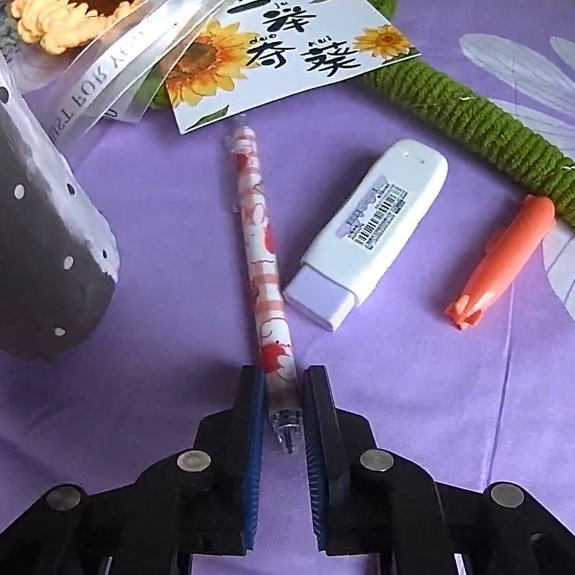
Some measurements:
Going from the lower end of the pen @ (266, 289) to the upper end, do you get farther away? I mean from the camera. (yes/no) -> Yes.
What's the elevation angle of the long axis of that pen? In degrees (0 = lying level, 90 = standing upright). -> 1°.
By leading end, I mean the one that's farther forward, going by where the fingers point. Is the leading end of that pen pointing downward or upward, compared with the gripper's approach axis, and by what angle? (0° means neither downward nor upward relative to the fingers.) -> 46° upward.
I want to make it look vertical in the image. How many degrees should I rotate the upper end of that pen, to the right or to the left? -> Turn it 9° to the right.
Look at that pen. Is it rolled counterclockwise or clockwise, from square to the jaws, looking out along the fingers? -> Counterclockwise.
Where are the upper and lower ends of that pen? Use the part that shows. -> (241, 124) and (292, 453)
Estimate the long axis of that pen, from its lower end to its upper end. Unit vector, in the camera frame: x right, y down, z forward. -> [-0.16, -0.88, 0.44]
